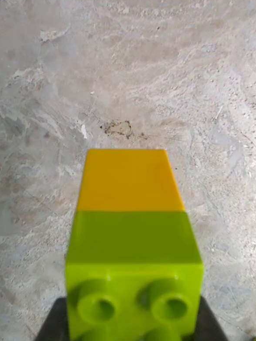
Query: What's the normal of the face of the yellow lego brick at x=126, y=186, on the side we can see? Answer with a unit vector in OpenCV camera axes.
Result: x=0.00, y=-0.88, z=-0.48
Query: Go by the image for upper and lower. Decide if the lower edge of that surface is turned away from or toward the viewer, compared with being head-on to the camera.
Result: Toward.
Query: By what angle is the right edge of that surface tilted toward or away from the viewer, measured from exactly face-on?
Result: 0°.
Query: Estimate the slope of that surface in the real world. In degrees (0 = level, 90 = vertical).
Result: 72°.
